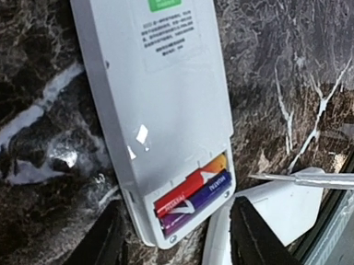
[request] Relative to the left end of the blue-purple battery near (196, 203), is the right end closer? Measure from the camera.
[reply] No.
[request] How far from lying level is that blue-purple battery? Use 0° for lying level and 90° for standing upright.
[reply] 1 degree.
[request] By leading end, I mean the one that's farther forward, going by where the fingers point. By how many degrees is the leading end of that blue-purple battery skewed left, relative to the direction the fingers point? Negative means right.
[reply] -46
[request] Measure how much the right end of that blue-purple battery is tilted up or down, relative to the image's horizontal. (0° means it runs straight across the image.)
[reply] Up by 39 degrees.
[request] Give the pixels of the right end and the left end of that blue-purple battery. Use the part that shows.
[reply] (229, 174) and (161, 230)
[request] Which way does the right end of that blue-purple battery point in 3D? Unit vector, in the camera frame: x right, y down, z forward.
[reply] x=0.71, y=-0.46, z=0.54
